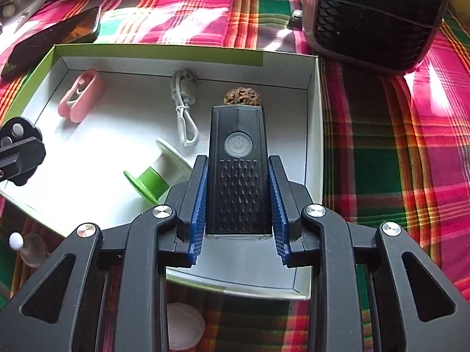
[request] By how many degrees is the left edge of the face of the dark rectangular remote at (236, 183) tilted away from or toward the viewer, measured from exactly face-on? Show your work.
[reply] Normal (right, down, forward): x=-0.02, y=-0.36, z=-0.93
Result: Away from the viewer by 1 degree
